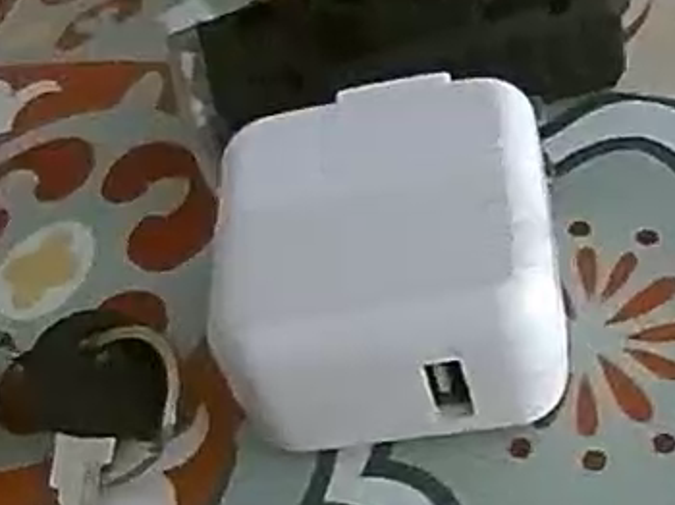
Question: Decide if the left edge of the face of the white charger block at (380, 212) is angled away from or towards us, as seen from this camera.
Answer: Away.

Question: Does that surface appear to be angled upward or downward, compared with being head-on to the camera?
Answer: Up.

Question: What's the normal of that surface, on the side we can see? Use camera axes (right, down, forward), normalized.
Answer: [-0.24, -0.60, -0.77]

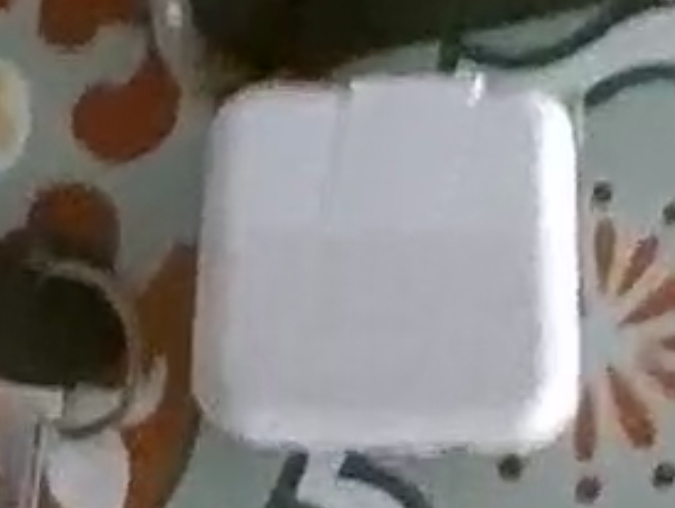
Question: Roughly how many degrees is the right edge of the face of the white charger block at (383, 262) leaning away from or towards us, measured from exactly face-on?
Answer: 5° towards.

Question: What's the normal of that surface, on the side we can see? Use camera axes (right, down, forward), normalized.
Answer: [-0.11, -0.18, -0.98]

